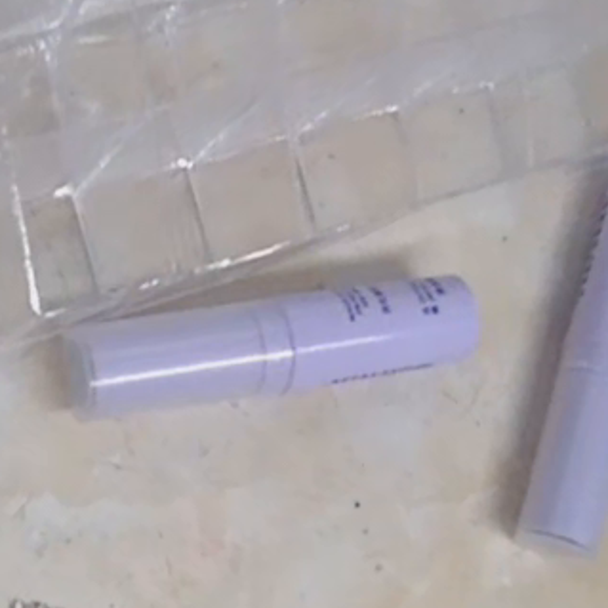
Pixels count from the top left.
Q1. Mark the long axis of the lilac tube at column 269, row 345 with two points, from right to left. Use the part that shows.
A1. column 477, row 313 and column 70, row 376

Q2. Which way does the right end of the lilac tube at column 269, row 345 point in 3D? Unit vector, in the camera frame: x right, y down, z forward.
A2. (0.91, -0.12, 0.40)

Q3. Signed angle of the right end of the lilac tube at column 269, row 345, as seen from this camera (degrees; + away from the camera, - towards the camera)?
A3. 23

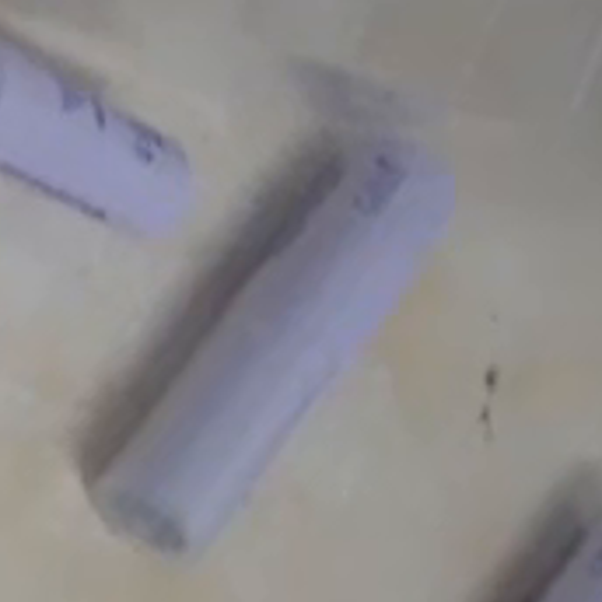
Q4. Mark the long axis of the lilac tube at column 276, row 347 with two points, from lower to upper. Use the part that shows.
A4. column 133, row 538 and column 423, row 152

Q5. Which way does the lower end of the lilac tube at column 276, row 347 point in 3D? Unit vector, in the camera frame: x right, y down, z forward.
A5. (-0.51, 0.70, -0.49)

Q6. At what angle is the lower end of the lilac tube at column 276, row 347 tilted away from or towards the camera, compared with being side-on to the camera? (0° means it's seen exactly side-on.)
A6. 29 degrees towards.

